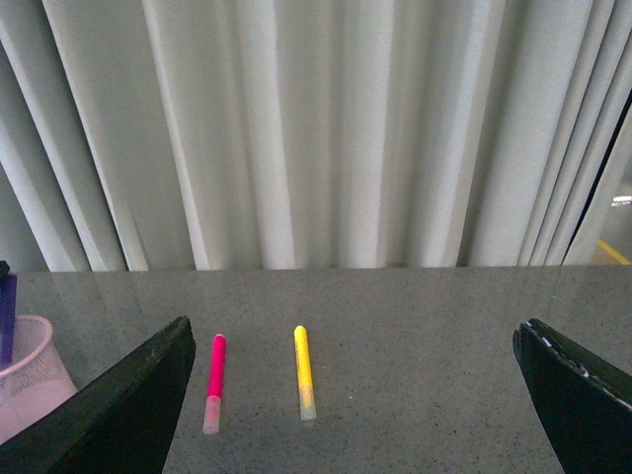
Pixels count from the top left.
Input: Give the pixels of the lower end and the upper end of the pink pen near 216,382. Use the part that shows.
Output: 210,434 and 221,334
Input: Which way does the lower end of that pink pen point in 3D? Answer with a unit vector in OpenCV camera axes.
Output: [0.12, 0.51, -0.85]
